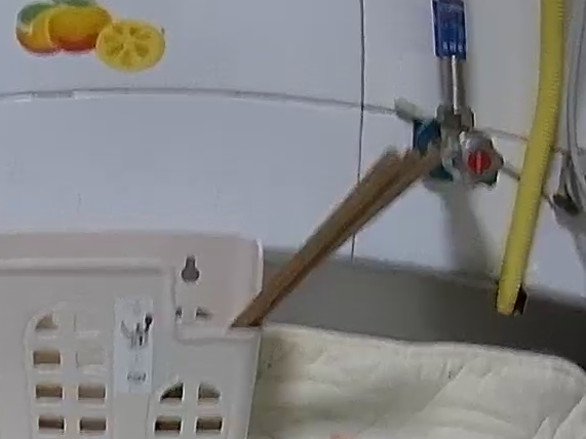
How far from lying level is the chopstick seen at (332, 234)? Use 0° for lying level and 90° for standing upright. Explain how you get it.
Ends: right (426, 141); left (235, 328)
Axis, left to right (right, down, forward): x=0.63, y=-0.67, z=-0.39
Up: x=0.09, y=-0.98, z=-0.19
Result: 52 deg.
